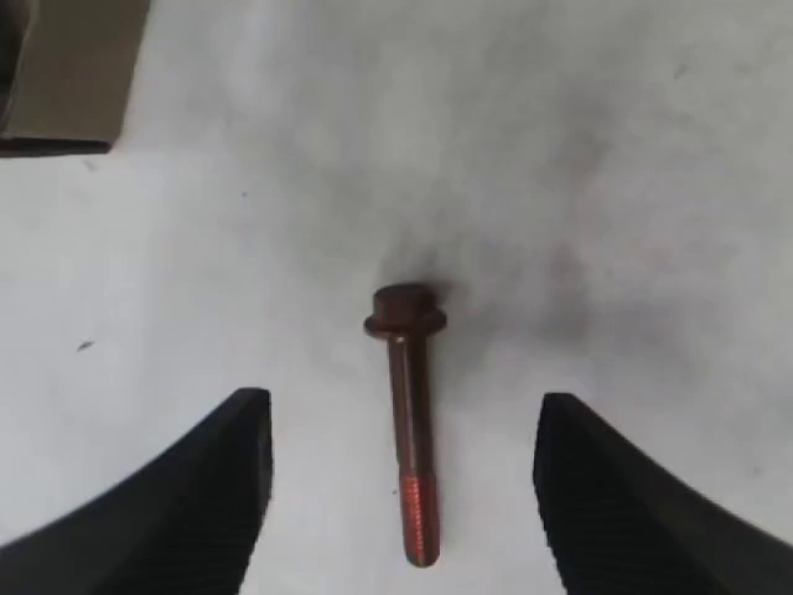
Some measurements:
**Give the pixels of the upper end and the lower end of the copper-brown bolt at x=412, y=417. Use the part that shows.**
x=401, y=284 and x=424, y=567

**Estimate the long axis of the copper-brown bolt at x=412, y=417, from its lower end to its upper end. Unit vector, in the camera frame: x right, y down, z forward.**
x=-0.08, y=-0.95, z=-0.31

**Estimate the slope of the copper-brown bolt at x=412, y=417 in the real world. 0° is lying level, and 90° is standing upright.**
5°

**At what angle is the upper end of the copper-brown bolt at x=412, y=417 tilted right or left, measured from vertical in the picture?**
5° left

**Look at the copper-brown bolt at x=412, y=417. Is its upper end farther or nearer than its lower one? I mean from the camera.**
nearer

